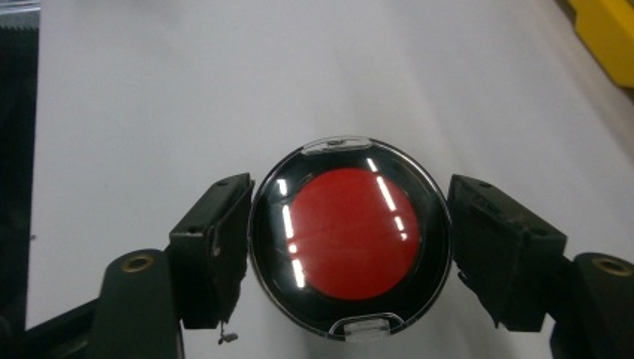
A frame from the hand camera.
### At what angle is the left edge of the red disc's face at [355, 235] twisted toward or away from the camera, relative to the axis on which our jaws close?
Away from the camera by 2°

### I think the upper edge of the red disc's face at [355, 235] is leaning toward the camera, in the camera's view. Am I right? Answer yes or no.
No

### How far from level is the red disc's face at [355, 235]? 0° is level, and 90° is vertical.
4°

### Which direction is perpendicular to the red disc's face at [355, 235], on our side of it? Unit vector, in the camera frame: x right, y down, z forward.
[-0.02, -0.36, -0.93]

